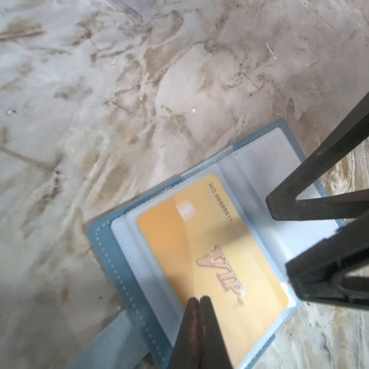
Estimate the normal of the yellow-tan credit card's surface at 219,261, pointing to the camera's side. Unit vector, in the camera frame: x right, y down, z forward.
(0.27, -0.30, -0.91)

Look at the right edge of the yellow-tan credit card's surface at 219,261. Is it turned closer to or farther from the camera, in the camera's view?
Farther from the camera

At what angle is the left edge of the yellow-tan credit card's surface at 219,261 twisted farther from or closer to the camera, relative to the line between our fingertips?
Closer to the camera by 19 deg

